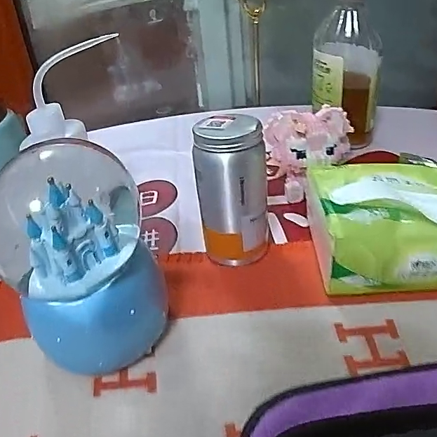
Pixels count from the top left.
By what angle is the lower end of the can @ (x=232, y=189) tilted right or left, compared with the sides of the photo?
5 degrees right
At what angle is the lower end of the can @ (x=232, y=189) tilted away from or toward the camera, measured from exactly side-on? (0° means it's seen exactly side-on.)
25 degrees away
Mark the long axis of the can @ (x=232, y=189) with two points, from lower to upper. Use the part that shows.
(x=238, y=265) and (x=226, y=113)
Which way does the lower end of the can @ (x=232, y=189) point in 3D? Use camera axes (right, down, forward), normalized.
[0.09, 0.88, 0.47]
